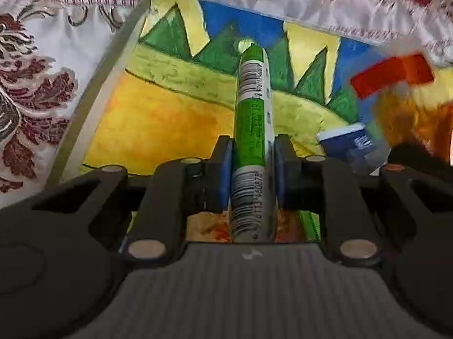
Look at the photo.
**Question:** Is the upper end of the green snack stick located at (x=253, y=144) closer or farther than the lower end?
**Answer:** farther

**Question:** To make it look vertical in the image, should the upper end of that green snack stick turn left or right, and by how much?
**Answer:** turn it left by 1°

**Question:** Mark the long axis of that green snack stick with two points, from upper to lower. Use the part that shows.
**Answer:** (x=255, y=43) and (x=251, y=243)

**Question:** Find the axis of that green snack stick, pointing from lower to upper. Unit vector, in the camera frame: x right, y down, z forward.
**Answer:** [0.06, -0.83, 0.56]

